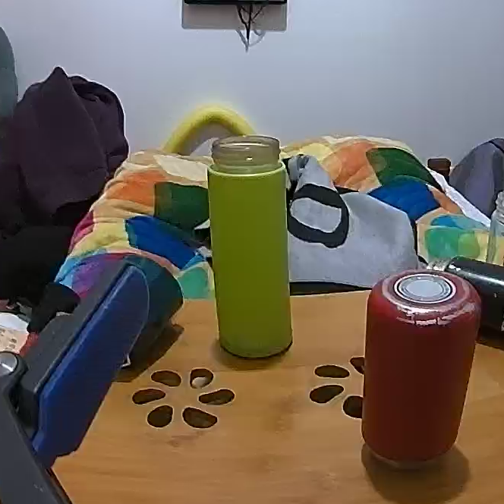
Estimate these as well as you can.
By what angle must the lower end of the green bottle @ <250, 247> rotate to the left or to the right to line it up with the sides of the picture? Turn it 4 degrees to the left.
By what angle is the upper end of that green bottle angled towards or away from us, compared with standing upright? 2 degrees away from us.
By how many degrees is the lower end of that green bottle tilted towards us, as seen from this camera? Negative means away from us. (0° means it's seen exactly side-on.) -23
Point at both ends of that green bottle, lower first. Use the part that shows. <260, 357> and <245, 136>
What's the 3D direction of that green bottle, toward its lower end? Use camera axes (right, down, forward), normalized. (0.05, 0.93, 0.37)
